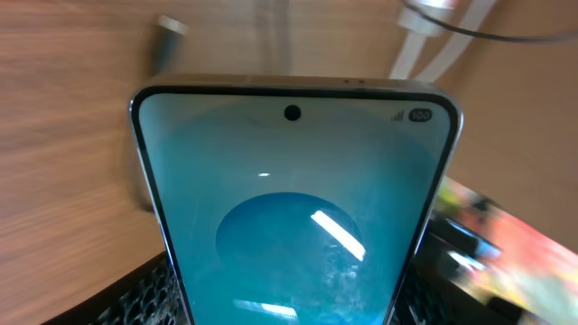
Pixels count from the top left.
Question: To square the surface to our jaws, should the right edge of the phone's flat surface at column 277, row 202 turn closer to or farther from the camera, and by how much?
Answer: Turn it farther from the camera by 1 deg

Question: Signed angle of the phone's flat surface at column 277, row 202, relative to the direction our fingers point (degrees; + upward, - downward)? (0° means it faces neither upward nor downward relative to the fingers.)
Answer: -1

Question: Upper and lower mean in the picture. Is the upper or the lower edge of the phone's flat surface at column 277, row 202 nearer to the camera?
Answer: Upper

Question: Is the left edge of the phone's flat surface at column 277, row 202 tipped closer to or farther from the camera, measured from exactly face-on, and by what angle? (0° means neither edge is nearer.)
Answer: Farther by 3 deg

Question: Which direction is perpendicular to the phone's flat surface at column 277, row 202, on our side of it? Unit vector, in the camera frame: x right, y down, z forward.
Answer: [-0.02, 0.45, -0.89]

